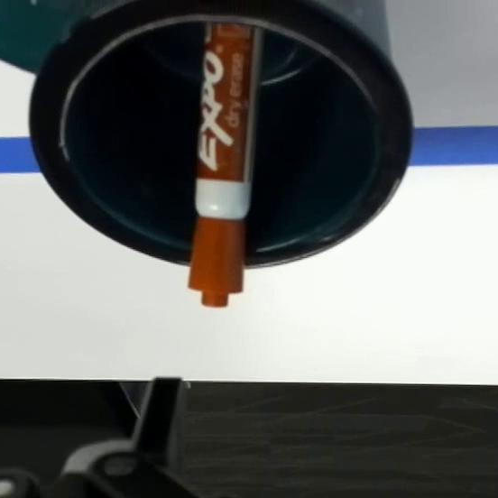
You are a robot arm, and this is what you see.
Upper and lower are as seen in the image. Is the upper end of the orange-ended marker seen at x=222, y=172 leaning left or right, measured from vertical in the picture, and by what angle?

4 deg right.

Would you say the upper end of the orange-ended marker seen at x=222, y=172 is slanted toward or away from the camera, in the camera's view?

Toward the camera.

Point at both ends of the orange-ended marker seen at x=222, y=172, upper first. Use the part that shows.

x=233, y=24 and x=212, y=306

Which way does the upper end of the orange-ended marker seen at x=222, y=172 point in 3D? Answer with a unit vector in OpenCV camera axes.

x=0.09, y=-0.97, z=-0.25

